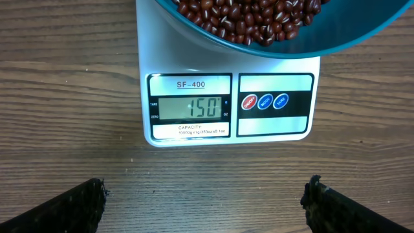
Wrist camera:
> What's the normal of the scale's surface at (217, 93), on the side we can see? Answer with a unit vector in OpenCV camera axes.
x=0.12, y=0.24, z=-0.96
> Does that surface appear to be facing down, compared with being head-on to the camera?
yes
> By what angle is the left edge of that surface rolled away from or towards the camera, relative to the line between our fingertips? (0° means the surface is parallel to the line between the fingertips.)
7 degrees towards the camera
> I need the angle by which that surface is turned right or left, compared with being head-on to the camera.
10 degrees right
